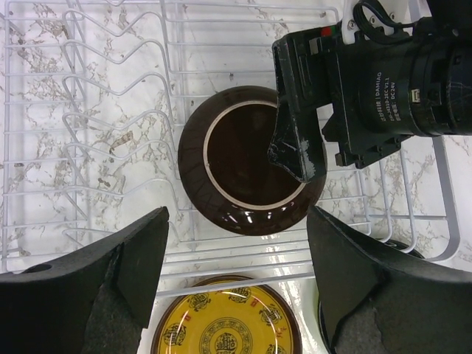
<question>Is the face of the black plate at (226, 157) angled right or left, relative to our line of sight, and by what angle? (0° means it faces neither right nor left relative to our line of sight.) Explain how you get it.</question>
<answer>Normal (right, down, forward): [0.13, -0.12, -0.98]
Result: 6 degrees right.</answer>
